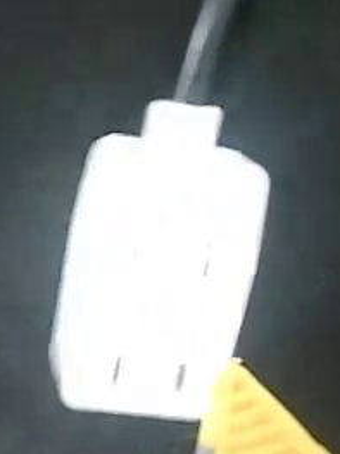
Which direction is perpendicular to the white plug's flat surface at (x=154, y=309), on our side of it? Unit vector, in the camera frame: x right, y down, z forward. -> [0.21, 0.19, -0.96]
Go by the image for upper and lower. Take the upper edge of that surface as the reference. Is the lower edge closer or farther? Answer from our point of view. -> farther
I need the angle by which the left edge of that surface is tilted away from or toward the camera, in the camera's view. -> toward by 11 degrees
